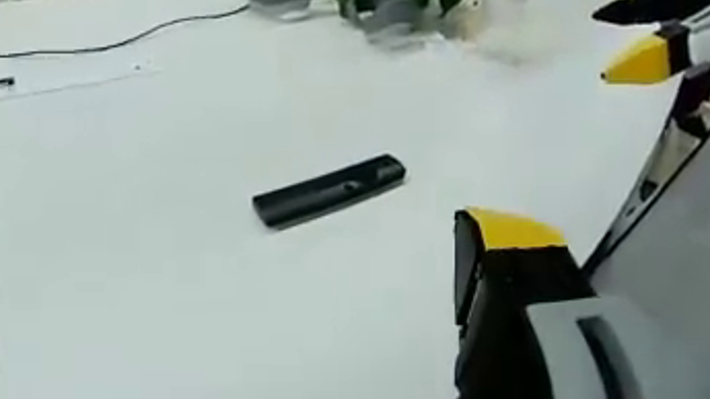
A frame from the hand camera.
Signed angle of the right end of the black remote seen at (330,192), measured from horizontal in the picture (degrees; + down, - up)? -19
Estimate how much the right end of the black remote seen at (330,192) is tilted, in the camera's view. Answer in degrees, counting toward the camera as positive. -26
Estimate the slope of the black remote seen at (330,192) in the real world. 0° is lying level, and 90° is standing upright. 0°.
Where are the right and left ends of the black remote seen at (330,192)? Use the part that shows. (403,164) and (256,215)
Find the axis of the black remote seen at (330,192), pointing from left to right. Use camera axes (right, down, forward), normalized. x=0.83, y=-0.31, z=0.46
